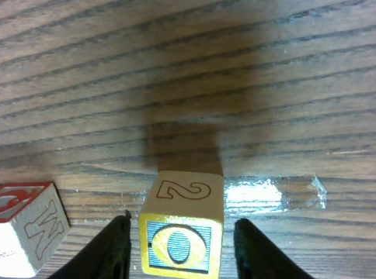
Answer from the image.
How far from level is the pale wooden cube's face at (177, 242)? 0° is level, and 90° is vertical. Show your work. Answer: Normal (right, down, forward): [-0.13, 0.31, -0.94]
Up: [-0.12, 0.40, -0.91]
Result: 5 deg
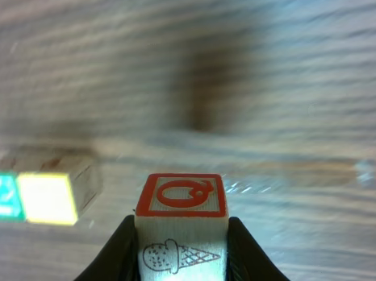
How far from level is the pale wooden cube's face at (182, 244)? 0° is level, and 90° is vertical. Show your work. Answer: Normal (right, down, forward): [-0.02, 0.17, -0.99]
Up: [-0.16, 0.35, -0.92]
Result: 14 deg
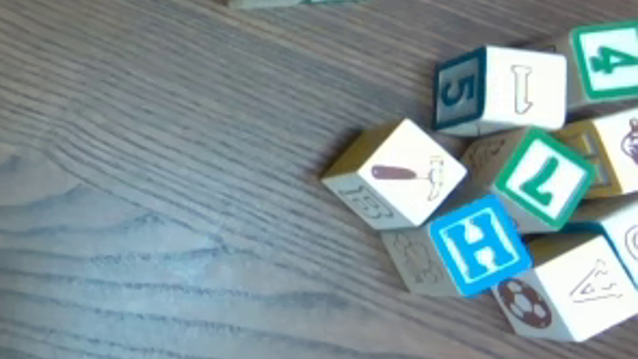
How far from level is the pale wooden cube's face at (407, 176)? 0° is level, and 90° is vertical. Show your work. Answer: Normal (right, down, forward): [0.44, -0.12, -0.89]
Up: [0.45, -0.13, -0.88]
Result: 1 deg
